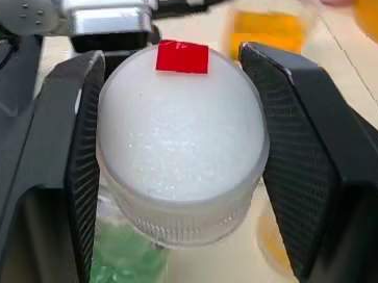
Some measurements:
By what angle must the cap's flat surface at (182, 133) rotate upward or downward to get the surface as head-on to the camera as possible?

Turn it 24° down.

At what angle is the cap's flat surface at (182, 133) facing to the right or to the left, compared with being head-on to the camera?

0°.

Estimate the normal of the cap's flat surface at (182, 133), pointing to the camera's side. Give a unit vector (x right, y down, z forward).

(0.02, -0.39, -0.92)

